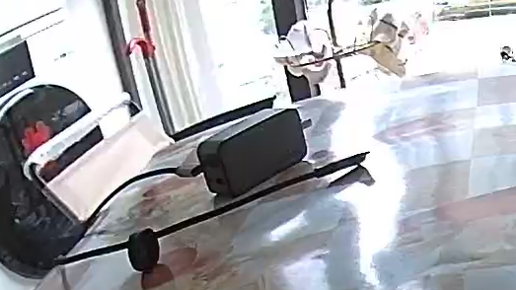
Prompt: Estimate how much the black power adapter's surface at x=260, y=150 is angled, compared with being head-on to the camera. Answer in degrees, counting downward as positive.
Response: -6

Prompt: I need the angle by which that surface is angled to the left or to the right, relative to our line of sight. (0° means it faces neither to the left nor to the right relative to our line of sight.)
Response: Right by 25 degrees

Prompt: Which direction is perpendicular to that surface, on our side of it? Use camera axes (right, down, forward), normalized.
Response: [0.42, -0.10, -0.90]

